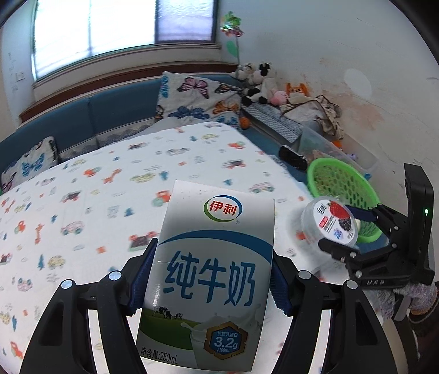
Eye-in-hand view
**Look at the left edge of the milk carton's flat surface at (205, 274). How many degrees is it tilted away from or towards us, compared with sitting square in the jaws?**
3 degrees towards

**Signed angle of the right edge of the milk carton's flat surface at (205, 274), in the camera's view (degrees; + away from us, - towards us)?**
3

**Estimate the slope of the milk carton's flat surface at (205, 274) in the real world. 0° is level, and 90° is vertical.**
13 degrees

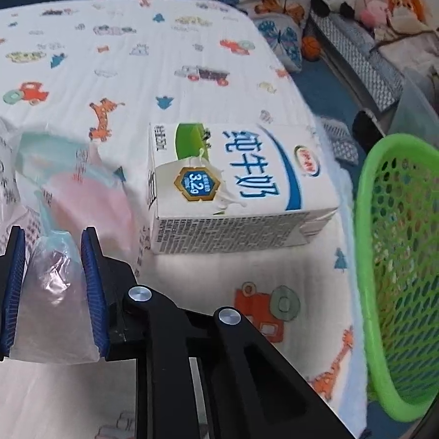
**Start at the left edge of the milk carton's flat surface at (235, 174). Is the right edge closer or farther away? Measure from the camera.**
farther away

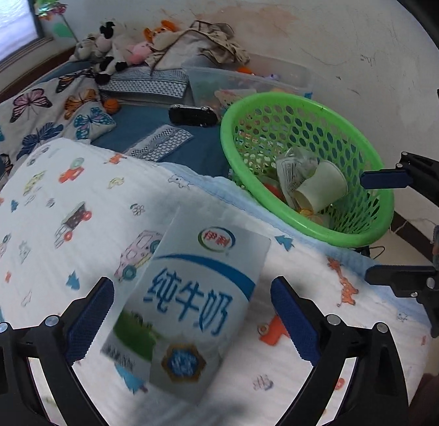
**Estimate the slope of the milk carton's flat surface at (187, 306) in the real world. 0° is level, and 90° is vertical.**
1 degree

